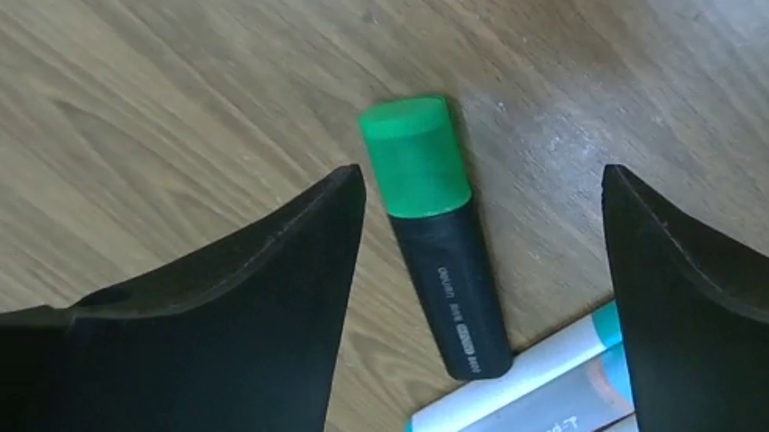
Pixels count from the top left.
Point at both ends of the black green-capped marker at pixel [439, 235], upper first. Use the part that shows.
[396, 99] and [486, 381]
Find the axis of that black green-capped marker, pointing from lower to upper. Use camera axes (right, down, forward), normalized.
x=-0.30, y=-0.80, z=-0.51
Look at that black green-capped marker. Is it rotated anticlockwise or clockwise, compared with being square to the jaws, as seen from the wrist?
Anticlockwise.
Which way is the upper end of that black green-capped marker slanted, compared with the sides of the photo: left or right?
Left.
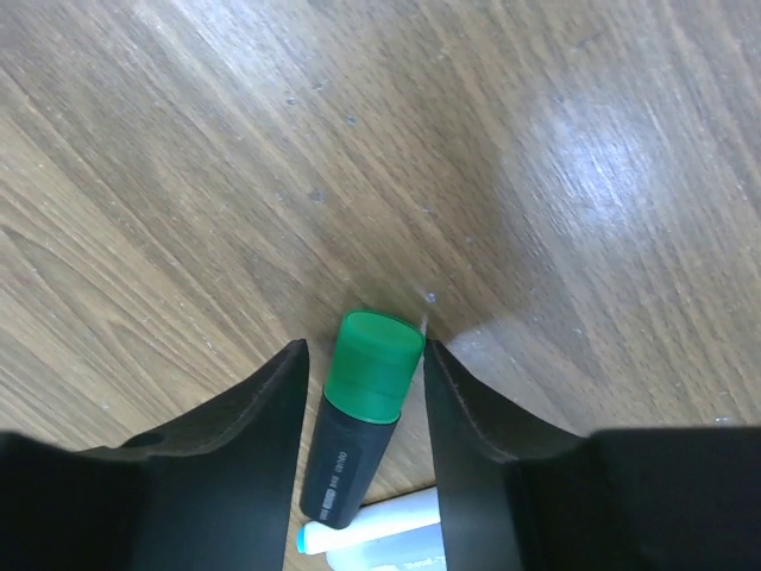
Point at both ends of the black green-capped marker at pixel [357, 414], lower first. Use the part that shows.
[321, 523] and [389, 315]
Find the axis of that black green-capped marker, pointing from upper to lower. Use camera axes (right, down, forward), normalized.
x=-0.26, y=0.86, z=0.43
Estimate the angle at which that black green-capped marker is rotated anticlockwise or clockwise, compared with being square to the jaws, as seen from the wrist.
17° clockwise.
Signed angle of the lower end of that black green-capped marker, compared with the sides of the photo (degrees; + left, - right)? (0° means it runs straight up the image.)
18
